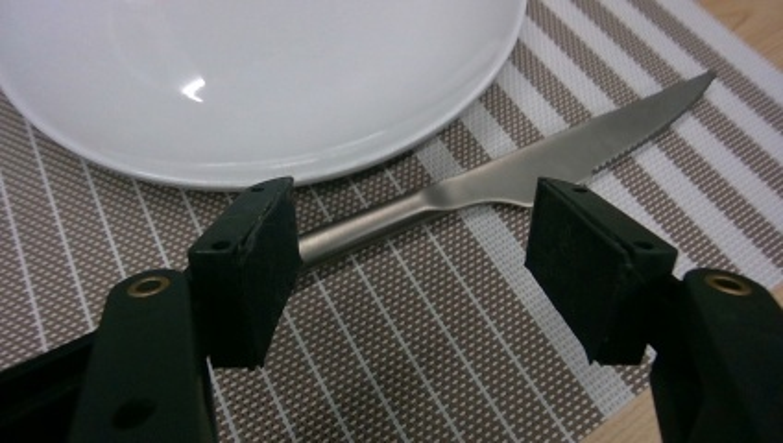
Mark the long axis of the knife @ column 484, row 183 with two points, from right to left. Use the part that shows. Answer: column 723, row 98 and column 298, row 249
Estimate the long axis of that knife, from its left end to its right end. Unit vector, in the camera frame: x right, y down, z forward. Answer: (0.93, -0.33, 0.19)
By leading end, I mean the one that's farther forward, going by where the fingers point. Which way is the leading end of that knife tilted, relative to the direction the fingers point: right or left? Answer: Right.
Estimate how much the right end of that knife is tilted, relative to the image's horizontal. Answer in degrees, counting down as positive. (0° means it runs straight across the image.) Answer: -20
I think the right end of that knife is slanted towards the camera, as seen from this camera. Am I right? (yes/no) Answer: No.
